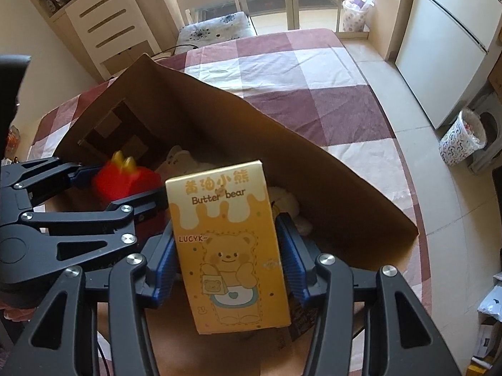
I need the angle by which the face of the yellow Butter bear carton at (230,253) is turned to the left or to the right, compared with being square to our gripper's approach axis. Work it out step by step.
Normal (right, down, forward): [-0.02, -0.01, -1.00]
Fingers: [-0.09, -0.38, 0.92]
Result: Left by 8°

